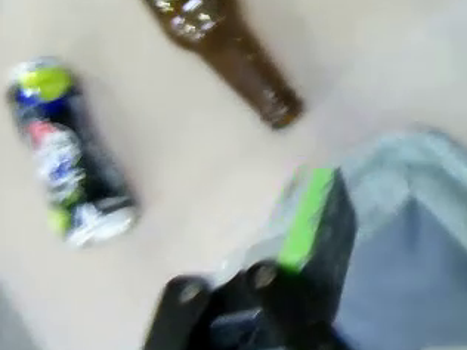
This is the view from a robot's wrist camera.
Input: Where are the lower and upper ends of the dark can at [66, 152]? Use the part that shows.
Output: [110, 240] and [30, 60]
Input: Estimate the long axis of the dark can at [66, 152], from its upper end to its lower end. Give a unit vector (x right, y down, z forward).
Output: x=0.52, y=0.84, z=-0.17
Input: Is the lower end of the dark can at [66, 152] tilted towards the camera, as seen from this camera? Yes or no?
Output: Yes
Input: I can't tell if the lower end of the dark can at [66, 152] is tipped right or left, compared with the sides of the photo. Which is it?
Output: Right
